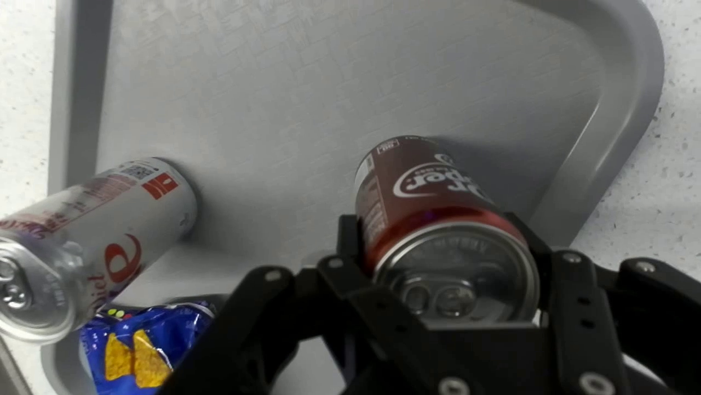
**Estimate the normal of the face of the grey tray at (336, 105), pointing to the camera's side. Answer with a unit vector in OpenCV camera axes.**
x=-0.13, y=0.37, z=-0.92

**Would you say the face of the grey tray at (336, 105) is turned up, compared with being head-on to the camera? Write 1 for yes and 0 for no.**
0

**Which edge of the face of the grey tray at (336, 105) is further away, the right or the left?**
left

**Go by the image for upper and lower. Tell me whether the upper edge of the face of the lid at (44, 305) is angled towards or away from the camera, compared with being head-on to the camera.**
towards

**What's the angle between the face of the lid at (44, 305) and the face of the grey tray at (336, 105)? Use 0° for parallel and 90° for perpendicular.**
2°

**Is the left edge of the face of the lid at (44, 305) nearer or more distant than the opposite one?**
more distant

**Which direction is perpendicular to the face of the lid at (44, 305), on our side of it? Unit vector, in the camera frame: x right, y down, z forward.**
x=-0.11, y=0.39, z=-0.92

